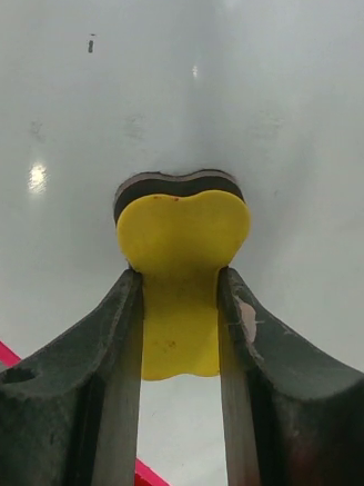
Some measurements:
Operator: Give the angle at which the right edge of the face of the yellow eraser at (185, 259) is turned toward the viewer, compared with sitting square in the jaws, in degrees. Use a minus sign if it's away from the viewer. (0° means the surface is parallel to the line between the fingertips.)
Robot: -6
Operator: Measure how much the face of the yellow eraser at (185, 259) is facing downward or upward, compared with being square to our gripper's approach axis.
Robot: upward by 37 degrees
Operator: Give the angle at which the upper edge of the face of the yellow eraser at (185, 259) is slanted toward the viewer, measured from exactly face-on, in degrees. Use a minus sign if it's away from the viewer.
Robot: 18
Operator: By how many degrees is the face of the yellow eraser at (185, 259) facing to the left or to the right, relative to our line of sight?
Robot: to the right by 6 degrees
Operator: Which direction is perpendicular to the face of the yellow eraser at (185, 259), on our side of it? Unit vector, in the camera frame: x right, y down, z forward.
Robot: (0.09, 0.27, -0.96)
